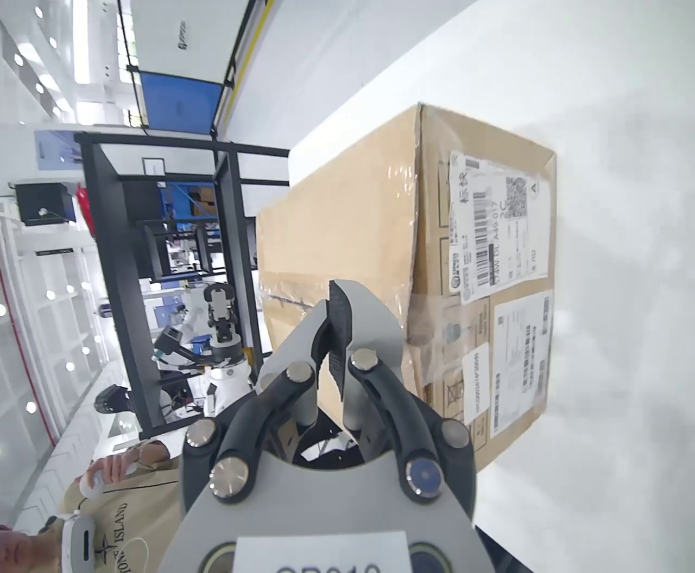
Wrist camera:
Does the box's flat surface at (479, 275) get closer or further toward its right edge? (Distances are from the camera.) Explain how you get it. Normal (right, down, forward): (0.49, 0.15, -0.86)
Result: Further.
